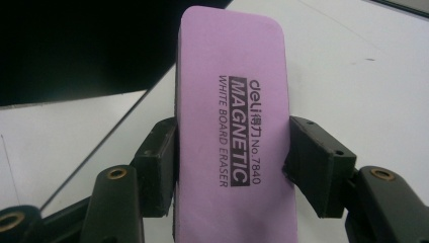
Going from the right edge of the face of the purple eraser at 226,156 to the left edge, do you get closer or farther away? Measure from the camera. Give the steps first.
Normal (right, down, forward): (0.21, -0.11, -0.97)
Result: Closer

